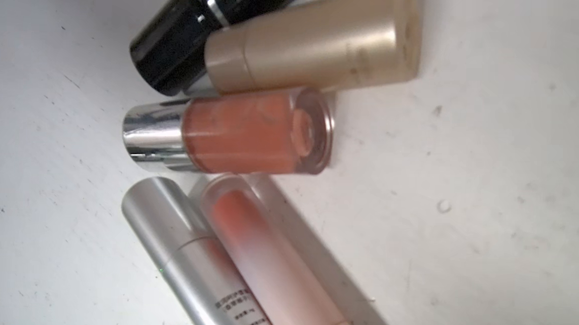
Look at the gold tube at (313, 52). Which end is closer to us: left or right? Right
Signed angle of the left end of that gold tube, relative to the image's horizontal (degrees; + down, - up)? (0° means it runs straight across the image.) 3
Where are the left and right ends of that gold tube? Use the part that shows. (204, 58) and (420, 47)
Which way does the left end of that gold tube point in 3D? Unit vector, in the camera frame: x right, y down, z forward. x=-0.80, y=-0.07, z=0.60
